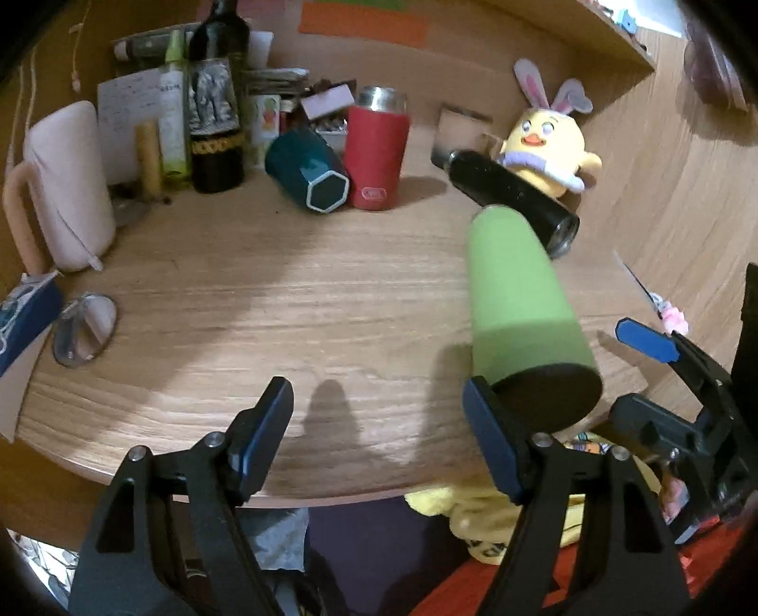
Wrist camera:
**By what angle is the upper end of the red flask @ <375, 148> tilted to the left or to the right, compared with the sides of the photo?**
To the right by 6 degrees

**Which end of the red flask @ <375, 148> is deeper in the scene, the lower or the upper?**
The lower end

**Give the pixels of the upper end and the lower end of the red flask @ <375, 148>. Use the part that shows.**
<382, 87> and <369, 210>

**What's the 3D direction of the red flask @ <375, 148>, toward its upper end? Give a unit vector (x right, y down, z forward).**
x=0.10, y=-0.72, z=-0.69

